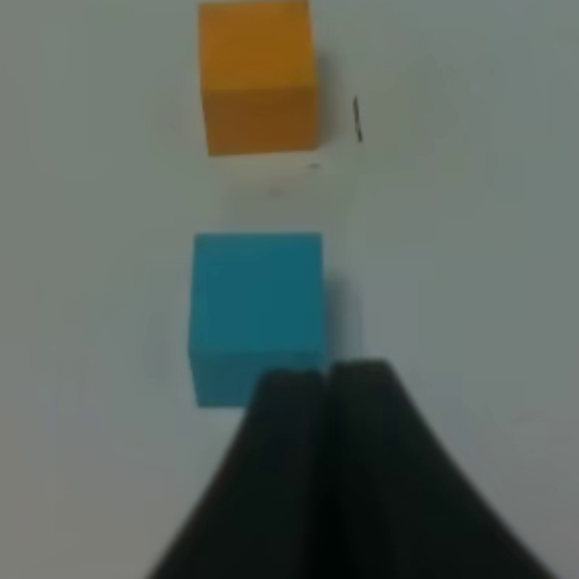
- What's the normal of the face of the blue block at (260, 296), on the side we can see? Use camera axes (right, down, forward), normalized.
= x=-0.02, y=-0.47, z=-0.88
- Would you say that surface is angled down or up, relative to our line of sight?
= up
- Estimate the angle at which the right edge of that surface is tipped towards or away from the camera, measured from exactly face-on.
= 2 deg towards
